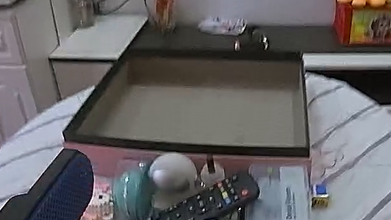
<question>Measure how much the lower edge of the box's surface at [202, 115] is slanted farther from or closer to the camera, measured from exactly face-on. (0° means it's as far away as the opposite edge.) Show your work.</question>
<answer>Normal (right, down, forward): x=-0.08, y=-0.83, z=-0.55
Result: 55° closer</answer>
